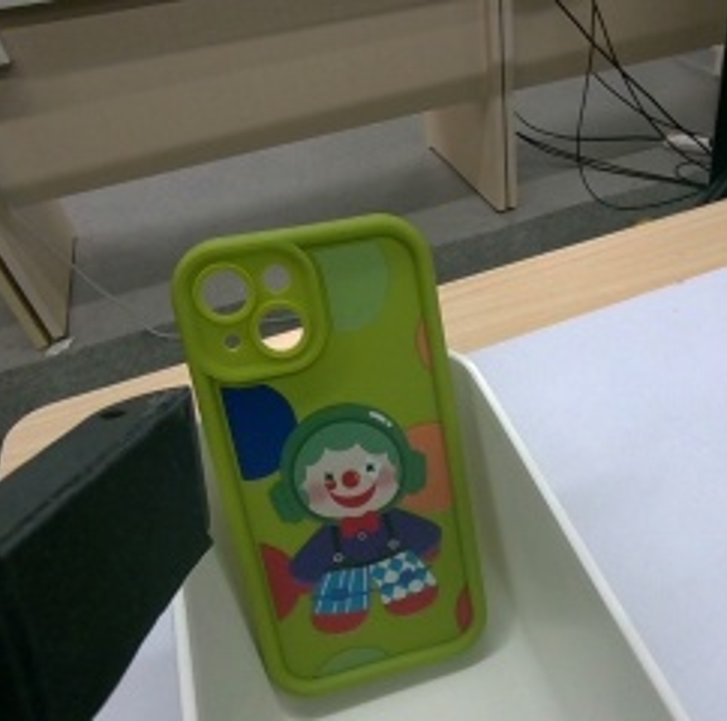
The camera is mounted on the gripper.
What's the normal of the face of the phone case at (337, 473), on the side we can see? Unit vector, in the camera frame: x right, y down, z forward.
(0.08, 0.20, -0.98)
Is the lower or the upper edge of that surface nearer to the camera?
upper
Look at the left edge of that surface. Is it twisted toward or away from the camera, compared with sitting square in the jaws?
toward
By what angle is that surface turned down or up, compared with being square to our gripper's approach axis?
up by 6°
